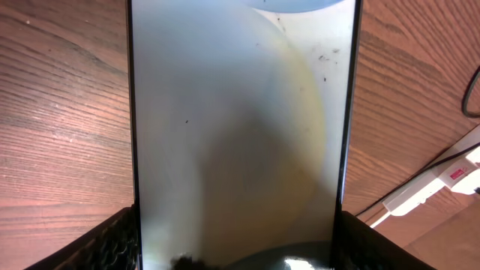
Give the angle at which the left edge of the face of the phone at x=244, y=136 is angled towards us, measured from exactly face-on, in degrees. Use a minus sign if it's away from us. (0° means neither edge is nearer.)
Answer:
2
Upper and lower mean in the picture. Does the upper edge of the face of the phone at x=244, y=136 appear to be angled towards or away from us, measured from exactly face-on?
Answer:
Towards
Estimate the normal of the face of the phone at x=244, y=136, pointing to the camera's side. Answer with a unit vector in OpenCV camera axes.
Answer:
[0.01, 0.21, -0.98]
